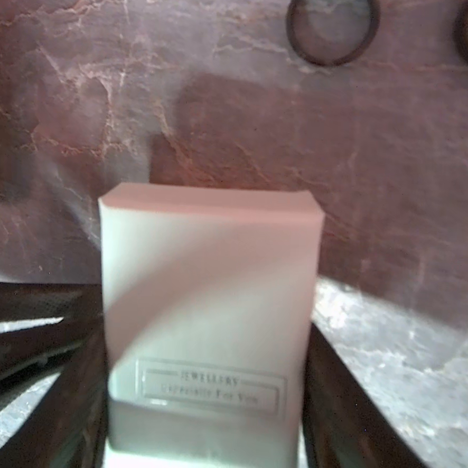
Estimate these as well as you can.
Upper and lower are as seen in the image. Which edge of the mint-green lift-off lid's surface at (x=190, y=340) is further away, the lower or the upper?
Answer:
the lower edge
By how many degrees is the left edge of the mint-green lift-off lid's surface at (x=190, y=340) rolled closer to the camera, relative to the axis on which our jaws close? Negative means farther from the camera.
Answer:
-6
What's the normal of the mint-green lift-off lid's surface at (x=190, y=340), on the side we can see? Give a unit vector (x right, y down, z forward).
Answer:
[-0.01, 0.32, -0.95]
